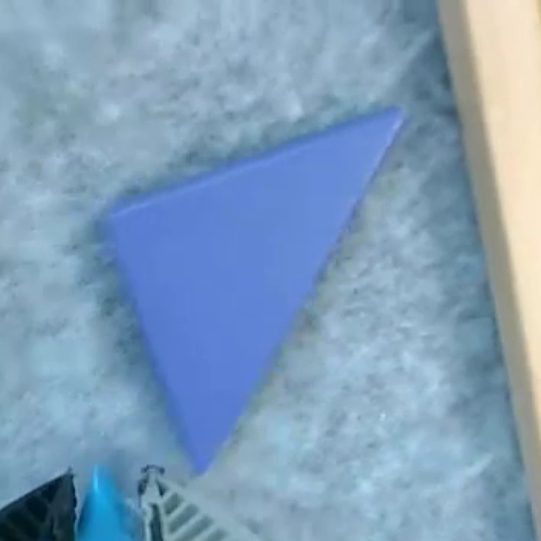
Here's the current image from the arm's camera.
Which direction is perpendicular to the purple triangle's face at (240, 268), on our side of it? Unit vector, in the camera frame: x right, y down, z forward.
x=0.15, y=0.27, z=-0.95

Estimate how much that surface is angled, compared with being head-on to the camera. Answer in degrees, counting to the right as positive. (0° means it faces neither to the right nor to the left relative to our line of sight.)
7

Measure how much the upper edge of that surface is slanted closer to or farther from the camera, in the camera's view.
closer by 15°

